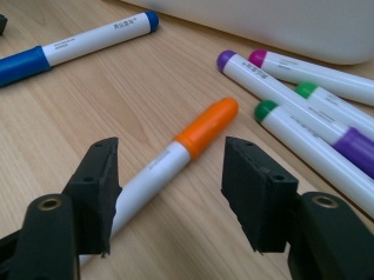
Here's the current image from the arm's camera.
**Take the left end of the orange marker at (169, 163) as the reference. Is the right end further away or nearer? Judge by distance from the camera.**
further away

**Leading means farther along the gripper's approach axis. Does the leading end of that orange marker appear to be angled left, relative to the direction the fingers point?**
no

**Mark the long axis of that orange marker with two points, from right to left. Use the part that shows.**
(234, 100) and (104, 225)

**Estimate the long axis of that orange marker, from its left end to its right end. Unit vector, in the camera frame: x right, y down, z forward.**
(0.66, -0.63, 0.40)

